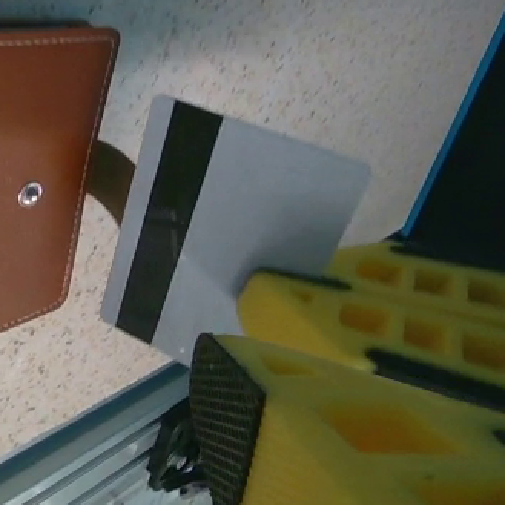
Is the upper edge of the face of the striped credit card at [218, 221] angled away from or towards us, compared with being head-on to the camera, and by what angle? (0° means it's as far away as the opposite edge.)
towards us by 31°
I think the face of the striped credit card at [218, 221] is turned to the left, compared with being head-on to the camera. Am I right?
yes
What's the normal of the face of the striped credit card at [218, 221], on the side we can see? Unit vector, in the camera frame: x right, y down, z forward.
[-0.21, 0.54, -0.82]
